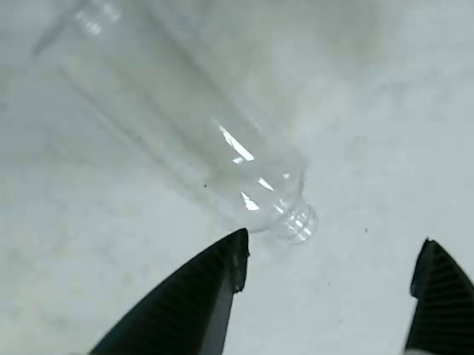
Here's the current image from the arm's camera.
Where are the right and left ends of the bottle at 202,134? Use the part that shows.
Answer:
307,237 and 70,5
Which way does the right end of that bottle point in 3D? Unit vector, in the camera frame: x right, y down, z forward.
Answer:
[0.67, 0.65, 0.34]
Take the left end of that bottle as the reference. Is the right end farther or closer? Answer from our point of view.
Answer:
farther
